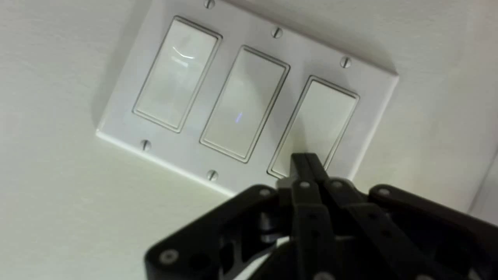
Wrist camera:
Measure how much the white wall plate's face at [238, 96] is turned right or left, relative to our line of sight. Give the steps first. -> Normal (right, down, forward): (-0.02, 0.01, -1.00)
Result: left by 3°
